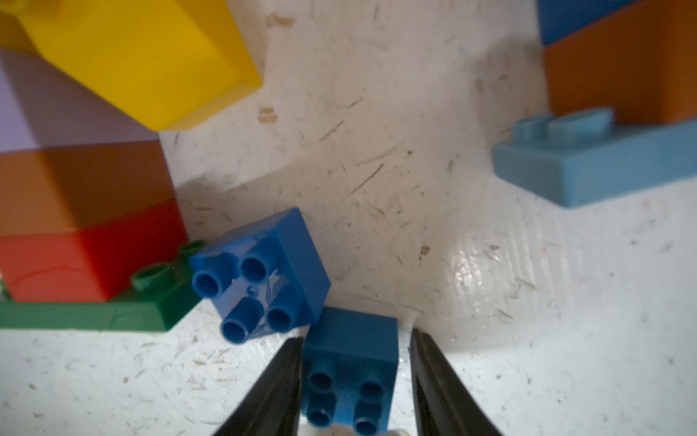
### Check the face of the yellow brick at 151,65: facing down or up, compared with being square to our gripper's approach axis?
Down

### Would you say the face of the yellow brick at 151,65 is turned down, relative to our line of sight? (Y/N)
Y

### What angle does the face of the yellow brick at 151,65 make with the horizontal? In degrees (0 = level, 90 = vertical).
41°

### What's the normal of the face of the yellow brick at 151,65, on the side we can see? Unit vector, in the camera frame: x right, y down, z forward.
[0.24, 0.78, -0.57]

